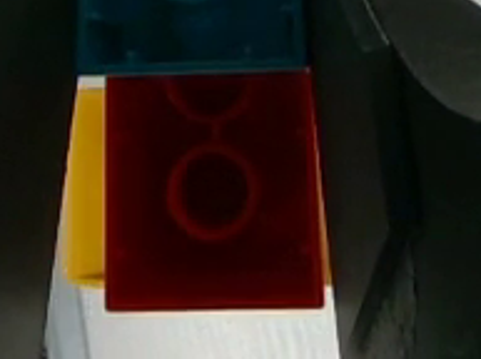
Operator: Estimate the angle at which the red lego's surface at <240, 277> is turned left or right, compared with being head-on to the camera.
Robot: left by 7 degrees
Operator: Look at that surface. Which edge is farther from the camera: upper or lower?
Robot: the lower edge
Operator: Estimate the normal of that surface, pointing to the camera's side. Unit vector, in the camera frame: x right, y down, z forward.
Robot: (-0.12, 0.24, -0.96)
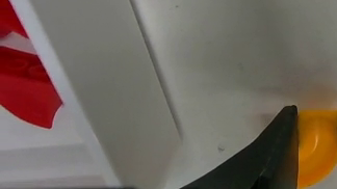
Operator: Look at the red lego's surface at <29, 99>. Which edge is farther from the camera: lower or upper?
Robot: the lower edge
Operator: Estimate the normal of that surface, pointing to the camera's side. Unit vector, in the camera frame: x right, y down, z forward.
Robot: (-0.35, 0.47, -0.81)
